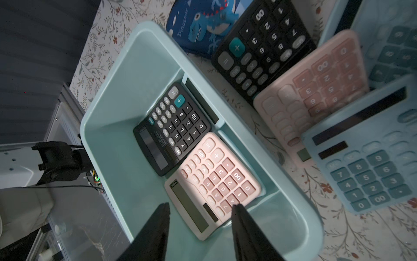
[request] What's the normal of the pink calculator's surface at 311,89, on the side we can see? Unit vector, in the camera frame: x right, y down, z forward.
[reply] (0.03, 0.55, -0.83)
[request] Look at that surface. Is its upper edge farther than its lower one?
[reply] No
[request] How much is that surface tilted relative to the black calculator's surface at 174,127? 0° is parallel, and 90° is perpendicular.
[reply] 38 degrees
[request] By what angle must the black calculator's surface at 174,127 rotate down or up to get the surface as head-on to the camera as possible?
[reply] Turn it 2 degrees up
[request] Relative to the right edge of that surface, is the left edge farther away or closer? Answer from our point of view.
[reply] Farther away
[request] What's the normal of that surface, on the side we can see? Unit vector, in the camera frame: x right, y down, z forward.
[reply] (-0.36, 0.05, -0.93)
